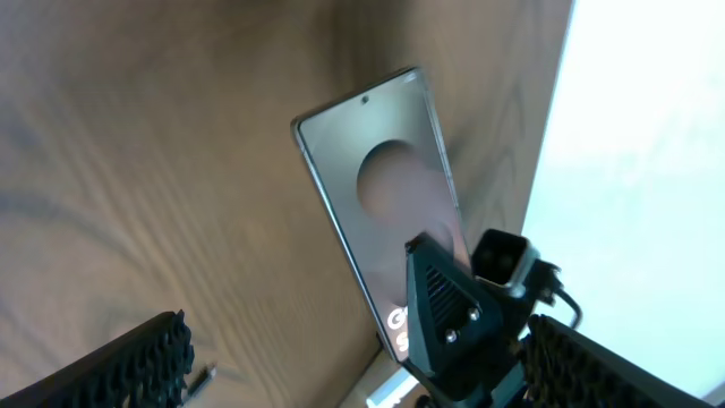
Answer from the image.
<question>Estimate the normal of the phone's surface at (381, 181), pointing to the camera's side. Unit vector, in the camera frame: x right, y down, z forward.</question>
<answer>(0.55, 0.18, -0.81)</answer>
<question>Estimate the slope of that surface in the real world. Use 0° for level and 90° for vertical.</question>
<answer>21°</answer>
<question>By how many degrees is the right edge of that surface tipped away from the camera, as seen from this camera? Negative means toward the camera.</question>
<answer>37</answer>
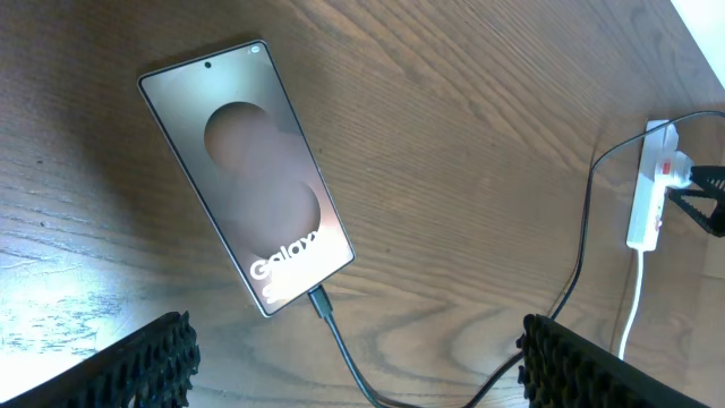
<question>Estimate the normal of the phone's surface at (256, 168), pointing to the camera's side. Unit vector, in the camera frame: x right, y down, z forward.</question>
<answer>(0.53, 0.07, -0.85)</answer>
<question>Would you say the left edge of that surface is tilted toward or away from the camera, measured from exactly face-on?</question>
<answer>toward the camera</answer>
